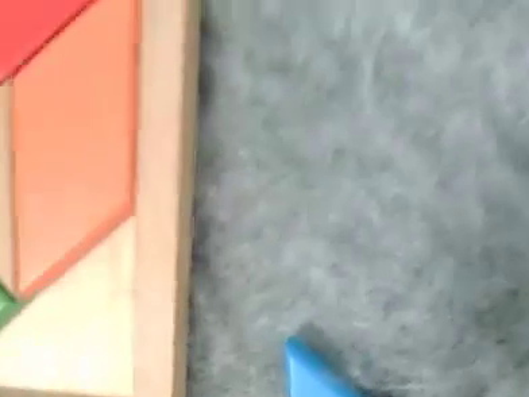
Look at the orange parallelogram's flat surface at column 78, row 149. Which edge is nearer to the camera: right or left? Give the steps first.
Normal (right, down, forward): (-0.22, 0.02, -0.98)
Result: Right.
